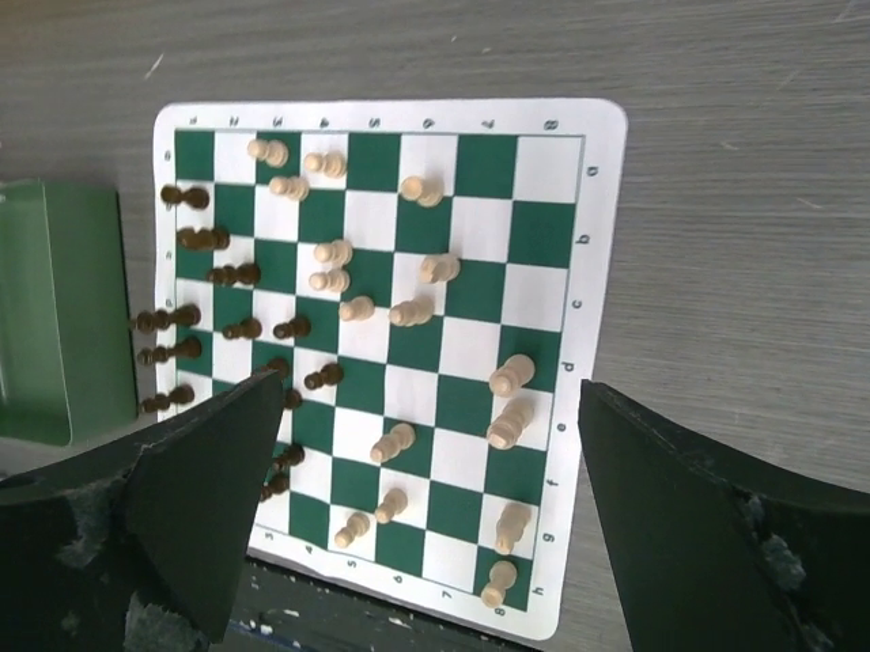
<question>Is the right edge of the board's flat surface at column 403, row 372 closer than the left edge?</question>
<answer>Yes.</answer>
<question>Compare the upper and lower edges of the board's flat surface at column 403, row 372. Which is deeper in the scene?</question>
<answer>The lower edge.</answer>
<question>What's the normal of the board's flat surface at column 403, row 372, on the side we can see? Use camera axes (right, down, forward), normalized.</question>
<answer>[-0.35, 0.14, -0.93]</answer>
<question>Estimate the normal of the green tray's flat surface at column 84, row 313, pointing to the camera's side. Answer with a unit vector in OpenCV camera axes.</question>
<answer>[0.94, 0.04, -0.34]</answer>
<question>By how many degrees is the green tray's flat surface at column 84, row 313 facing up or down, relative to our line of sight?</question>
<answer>Down by 2 degrees.</answer>
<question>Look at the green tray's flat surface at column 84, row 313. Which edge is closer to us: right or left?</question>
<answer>The left edge.</answer>
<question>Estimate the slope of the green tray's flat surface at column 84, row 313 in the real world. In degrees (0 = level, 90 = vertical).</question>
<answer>89 degrees.</answer>
